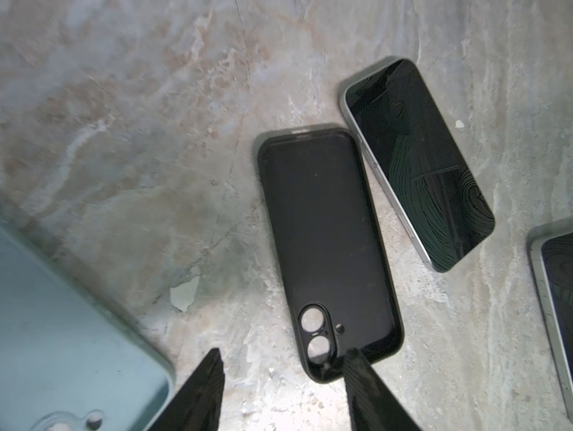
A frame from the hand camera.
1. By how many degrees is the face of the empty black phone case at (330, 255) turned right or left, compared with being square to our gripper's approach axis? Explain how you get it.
Normal (right, down, forward): x=0.22, y=-0.13, z=-0.97
Fingers: x=-0.03, y=-0.43, z=0.90
Result: 13° right
